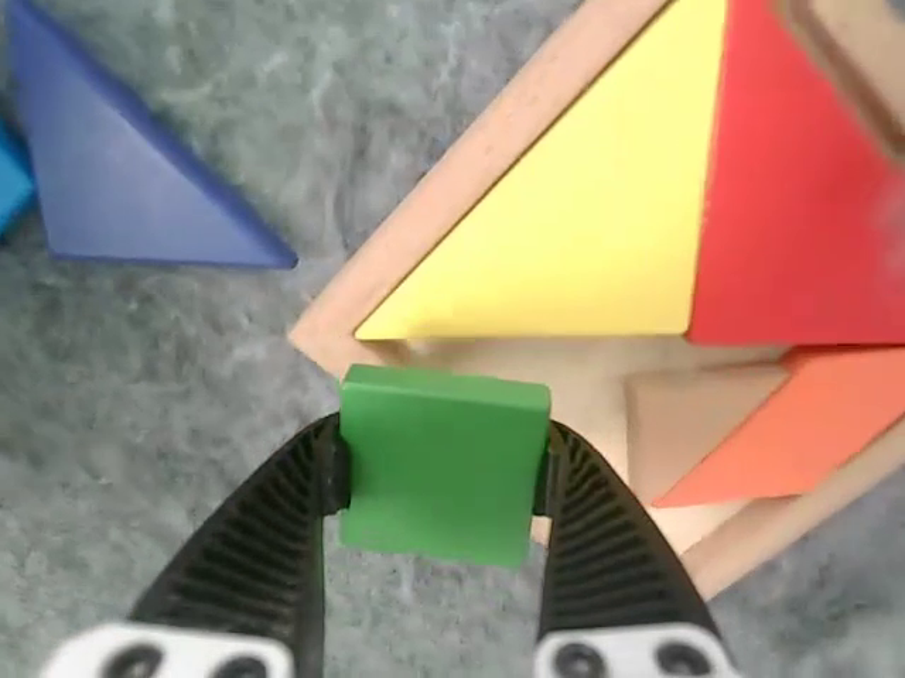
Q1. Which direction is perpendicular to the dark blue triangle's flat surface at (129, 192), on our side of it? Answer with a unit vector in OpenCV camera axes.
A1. (0.01, 0.32, -0.95)

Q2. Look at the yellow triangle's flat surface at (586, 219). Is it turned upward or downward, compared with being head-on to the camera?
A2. Down.

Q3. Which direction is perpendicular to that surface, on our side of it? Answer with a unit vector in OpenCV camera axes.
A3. (-0.01, 0.35, -0.94)

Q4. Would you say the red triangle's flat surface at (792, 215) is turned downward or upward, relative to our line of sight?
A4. Down.

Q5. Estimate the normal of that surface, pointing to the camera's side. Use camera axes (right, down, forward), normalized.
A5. (-0.02, 0.36, -0.93)

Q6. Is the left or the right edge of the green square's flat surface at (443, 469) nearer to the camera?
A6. Right.

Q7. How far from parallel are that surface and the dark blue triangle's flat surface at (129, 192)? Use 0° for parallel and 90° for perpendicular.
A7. 8 deg.

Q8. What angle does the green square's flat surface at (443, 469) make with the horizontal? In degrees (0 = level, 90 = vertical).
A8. 6 deg.

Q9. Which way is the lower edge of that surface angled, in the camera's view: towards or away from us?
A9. Away.

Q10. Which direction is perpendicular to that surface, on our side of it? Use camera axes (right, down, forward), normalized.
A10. (-0.11, 0.37, -0.92)

